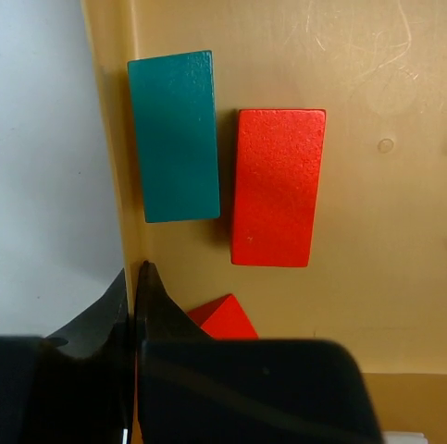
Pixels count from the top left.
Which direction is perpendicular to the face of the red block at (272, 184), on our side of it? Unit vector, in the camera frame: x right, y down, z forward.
(0.00, 0.33, -0.95)

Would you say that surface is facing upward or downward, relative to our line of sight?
downward

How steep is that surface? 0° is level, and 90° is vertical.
1 deg

